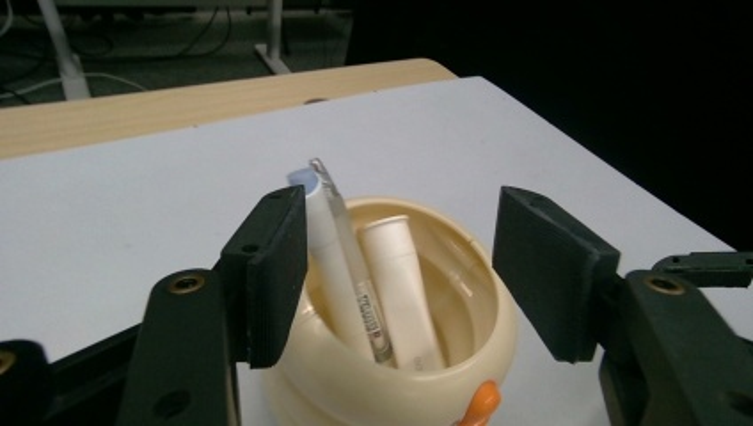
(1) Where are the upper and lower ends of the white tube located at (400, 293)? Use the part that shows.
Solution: (382, 219) and (420, 373)
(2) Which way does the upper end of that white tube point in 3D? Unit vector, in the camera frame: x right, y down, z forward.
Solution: [-0.24, -0.96, 0.17]
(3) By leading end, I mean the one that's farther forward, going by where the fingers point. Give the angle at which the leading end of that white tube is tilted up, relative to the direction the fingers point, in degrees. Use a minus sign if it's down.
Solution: 62
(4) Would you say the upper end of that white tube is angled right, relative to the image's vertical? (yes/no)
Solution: No
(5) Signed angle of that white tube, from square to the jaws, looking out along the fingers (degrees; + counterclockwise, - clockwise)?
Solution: 15
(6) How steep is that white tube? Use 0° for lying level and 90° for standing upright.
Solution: 29°
